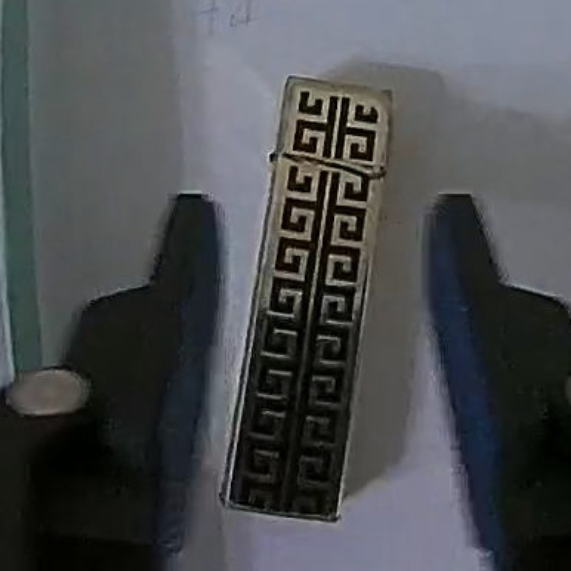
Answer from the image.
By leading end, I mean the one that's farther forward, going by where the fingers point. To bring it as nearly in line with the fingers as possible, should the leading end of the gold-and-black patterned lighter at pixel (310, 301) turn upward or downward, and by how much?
turn it 52° downward

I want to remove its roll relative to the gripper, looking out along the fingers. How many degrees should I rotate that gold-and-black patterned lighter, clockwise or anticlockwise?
turn it 9° anticlockwise

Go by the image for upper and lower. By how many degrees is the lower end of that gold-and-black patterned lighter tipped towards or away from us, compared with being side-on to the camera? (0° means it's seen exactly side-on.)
4° towards us

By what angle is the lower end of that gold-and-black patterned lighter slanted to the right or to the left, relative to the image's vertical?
8° to the left

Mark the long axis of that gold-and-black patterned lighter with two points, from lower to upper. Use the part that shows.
(280, 518) and (338, 81)

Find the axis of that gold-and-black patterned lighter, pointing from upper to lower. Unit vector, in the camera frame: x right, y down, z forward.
[-0.14, 0.99, -0.07]

